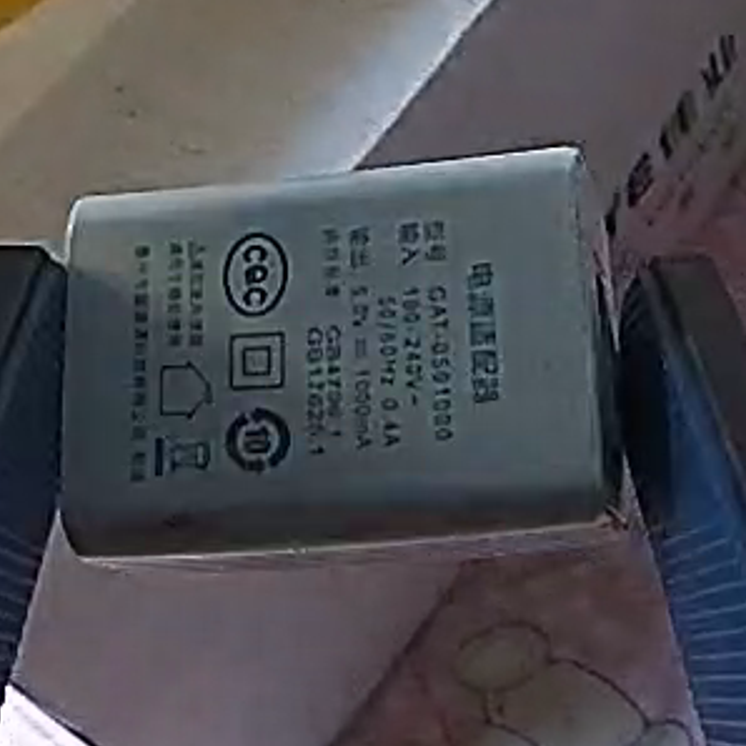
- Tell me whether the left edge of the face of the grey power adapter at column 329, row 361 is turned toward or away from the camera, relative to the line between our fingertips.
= Away.
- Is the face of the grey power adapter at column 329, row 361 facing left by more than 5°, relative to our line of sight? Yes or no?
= Yes.
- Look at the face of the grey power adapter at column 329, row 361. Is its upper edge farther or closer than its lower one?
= Farther.
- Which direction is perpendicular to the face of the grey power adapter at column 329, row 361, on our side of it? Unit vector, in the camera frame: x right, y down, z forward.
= [-0.21, -0.20, -0.96]
